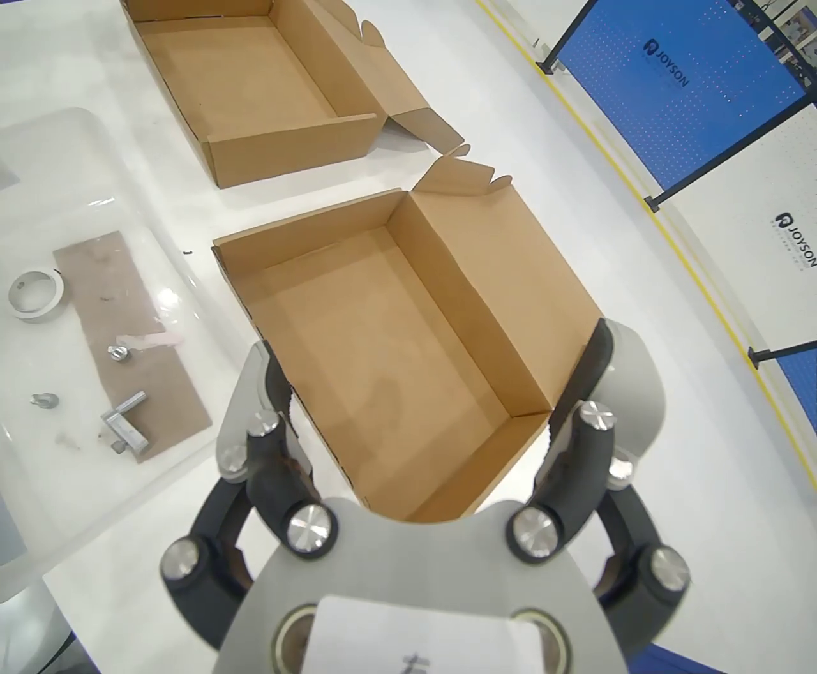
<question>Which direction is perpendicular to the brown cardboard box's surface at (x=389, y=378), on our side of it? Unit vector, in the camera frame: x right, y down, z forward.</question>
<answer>x=0.39, y=-0.29, z=-0.87</answer>
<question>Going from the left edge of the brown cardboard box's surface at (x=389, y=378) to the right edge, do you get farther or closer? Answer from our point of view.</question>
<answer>farther</answer>
